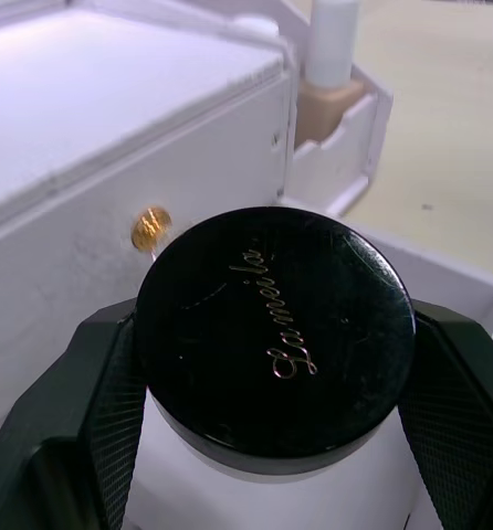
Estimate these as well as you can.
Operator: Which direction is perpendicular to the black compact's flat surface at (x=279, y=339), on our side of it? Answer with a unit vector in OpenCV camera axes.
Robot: (0.00, -0.47, -0.88)
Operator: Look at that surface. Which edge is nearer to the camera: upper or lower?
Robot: Lower.
